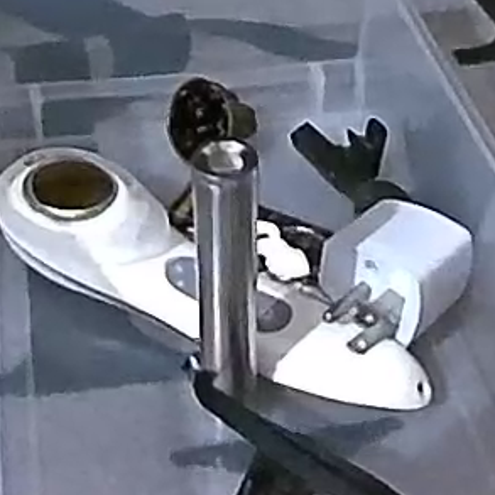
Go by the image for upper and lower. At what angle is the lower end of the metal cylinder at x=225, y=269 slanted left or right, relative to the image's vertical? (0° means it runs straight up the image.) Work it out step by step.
Ends: lower x=229, y=396; upper x=222, y=140
Result: 2° right

